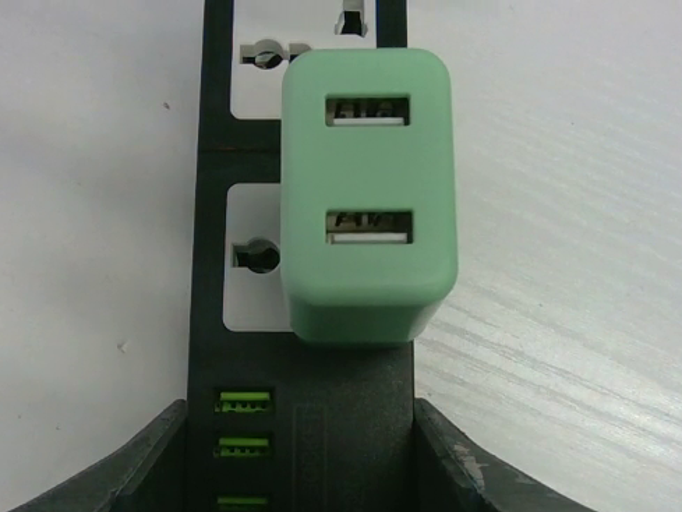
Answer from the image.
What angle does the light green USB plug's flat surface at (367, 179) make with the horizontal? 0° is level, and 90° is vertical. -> 0 degrees
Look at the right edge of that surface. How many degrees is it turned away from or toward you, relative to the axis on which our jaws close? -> toward by 3 degrees
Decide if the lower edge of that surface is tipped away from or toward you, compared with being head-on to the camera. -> toward
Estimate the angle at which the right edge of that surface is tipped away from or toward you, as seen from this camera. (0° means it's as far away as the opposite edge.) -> away by 3 degrees
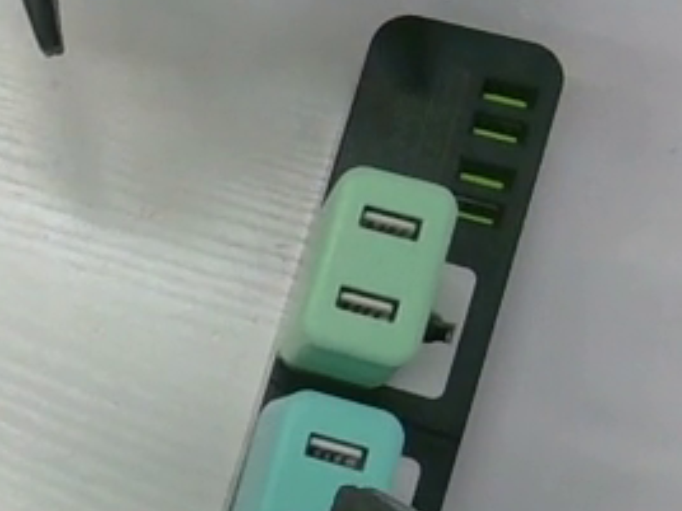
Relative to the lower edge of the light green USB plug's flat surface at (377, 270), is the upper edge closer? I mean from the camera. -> no
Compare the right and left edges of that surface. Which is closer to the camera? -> left
